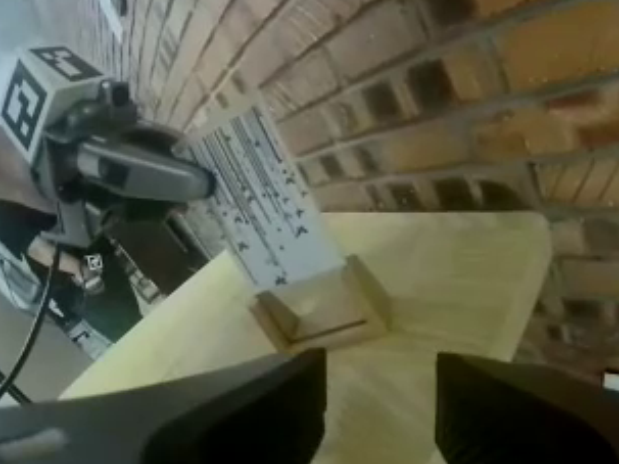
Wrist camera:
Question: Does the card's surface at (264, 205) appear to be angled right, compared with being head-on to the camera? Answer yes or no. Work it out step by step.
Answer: Normal (right, down, forward): x=-0.32, y=0.36, z=-0.87
Result: No

